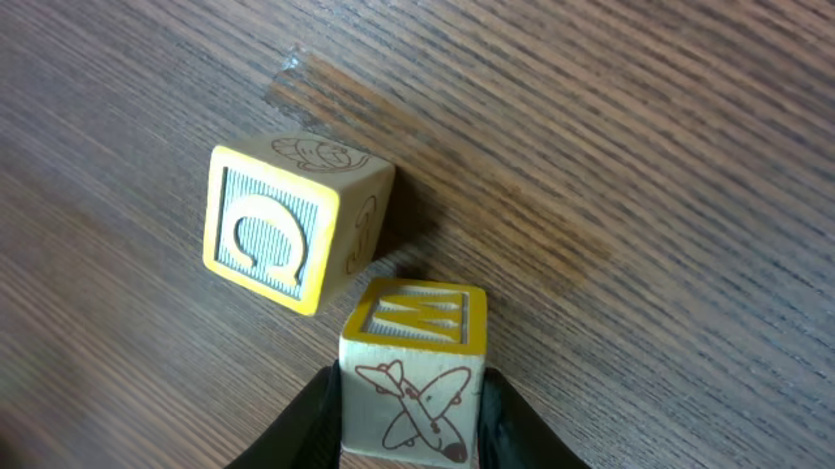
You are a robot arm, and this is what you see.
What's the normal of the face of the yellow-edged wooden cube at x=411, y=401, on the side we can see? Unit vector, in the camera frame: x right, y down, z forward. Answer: x=-0.12, y=0.21, z=-0.97
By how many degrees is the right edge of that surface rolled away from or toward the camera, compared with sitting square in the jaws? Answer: 7° toward the camera
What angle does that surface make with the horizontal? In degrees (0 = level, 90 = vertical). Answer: 13°
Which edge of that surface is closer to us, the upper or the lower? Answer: the upper edge
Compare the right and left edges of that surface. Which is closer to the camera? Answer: the right edge
